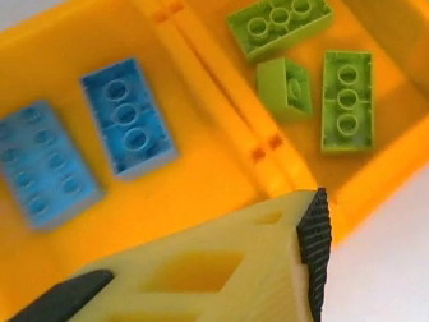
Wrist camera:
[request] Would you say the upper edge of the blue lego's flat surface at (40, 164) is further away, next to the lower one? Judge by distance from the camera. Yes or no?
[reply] Yes.
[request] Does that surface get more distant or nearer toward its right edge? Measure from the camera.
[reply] Nearer.
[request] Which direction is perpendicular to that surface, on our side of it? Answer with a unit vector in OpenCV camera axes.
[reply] x=-0.08, y=-0.22, z=-0.97
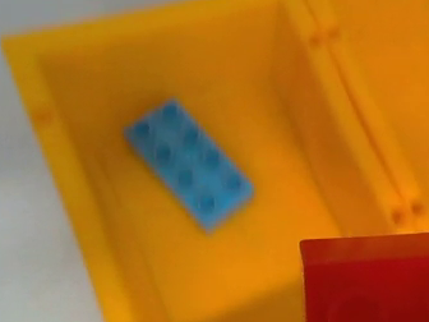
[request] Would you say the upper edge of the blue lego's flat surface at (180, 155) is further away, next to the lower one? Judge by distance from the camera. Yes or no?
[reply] Yes.
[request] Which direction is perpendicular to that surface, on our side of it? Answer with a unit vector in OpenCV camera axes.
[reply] x=-0.08, y=-0.28, z=-0.96
